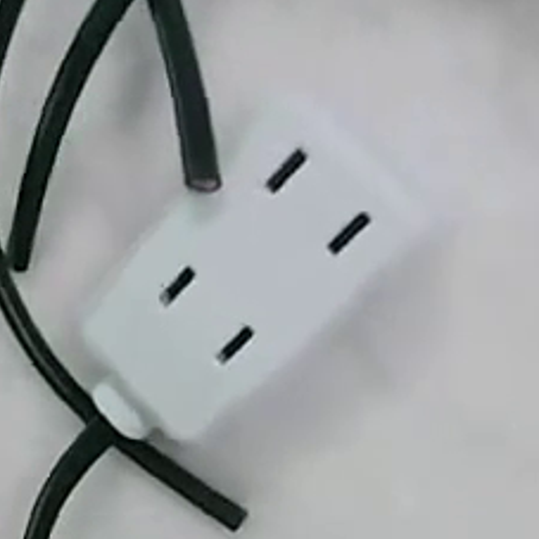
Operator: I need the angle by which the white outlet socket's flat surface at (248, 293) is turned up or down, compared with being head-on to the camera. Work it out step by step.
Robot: Normal (right, down, forward): [-0.23, 0.07, -0.97]
Result: 6° down
